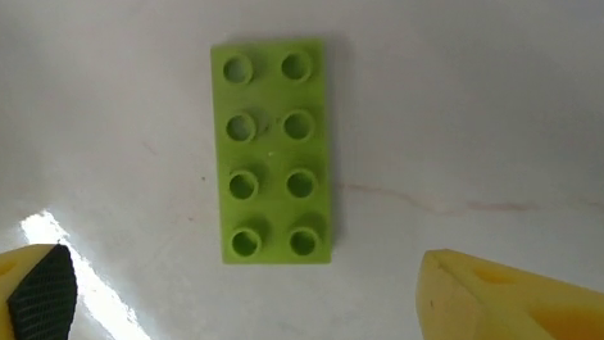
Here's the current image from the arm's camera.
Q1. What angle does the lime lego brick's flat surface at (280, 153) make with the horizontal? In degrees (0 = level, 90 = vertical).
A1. 2°.

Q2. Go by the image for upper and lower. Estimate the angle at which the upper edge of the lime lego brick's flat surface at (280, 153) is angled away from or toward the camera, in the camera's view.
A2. 7° toward.

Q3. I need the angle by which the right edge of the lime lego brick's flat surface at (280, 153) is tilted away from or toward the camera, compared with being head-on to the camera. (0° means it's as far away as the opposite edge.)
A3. 3° toward.

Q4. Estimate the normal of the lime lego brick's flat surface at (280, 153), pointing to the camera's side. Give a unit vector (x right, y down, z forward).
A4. x=-0.02, y=0.15, z=-0.99

